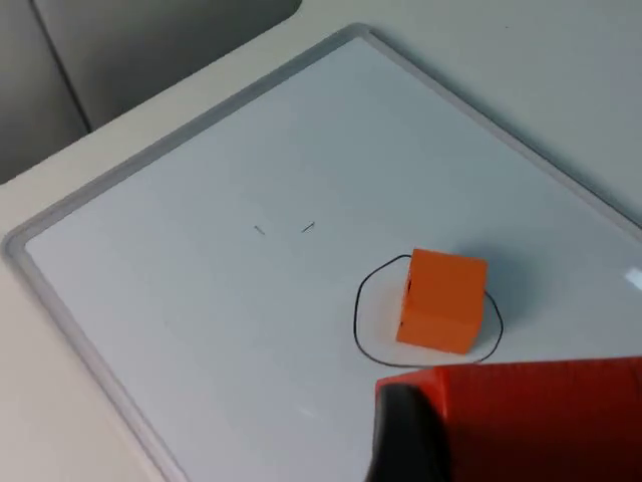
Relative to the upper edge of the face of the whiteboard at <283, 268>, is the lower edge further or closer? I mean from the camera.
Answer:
Closer.
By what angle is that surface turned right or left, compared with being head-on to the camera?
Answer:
Left by 5°.
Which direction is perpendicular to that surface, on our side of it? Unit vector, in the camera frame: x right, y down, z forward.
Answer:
x=-0.02, y=-0.54, z=-0.84
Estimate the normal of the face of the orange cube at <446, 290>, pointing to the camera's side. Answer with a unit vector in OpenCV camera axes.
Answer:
x=-0.04, y=-0.51, z=-0.86
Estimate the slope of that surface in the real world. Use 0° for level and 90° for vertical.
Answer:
3°.
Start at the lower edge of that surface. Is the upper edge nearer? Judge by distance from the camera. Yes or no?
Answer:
No.
